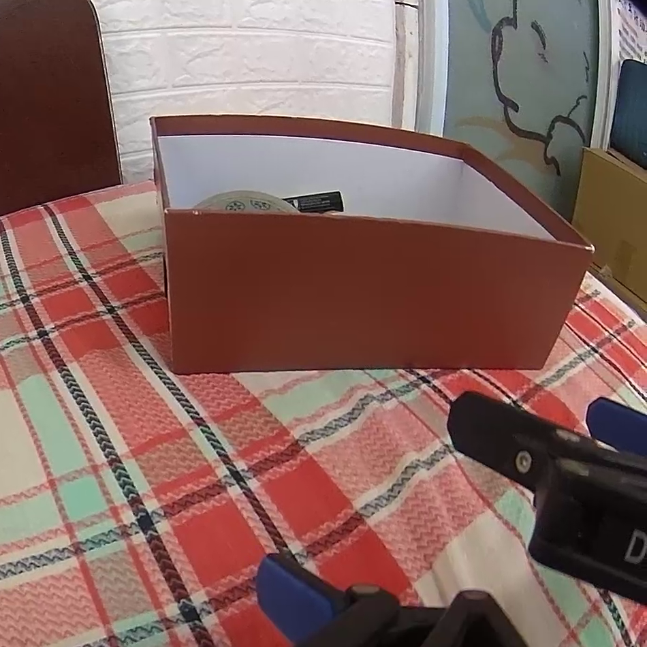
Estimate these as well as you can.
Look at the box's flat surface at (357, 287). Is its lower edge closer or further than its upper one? Further.
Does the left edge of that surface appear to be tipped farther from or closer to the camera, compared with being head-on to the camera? Closer to the camera.
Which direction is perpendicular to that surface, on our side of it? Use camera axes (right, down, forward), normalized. [0.25, 0.63, -0.73]
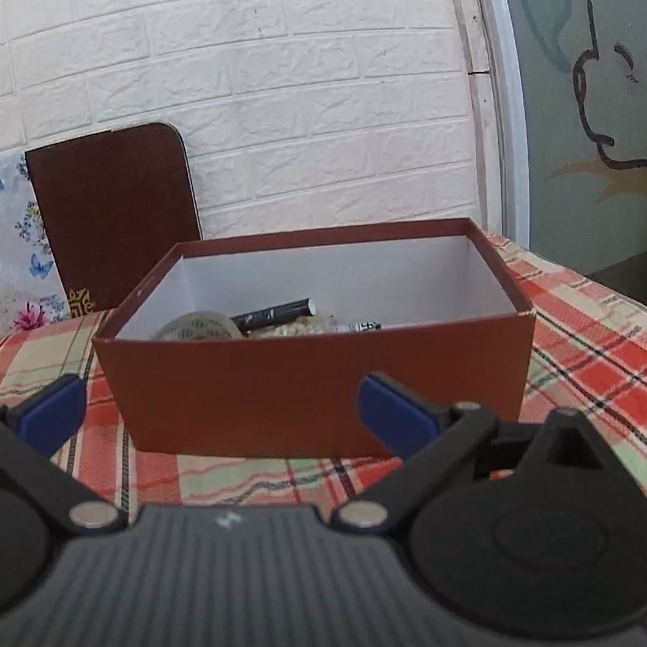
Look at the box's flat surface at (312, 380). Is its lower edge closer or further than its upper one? Further.
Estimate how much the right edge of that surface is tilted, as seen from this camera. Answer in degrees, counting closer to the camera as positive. 6
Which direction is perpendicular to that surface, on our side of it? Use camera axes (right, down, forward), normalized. [-0.05, 0.52, -0.85]
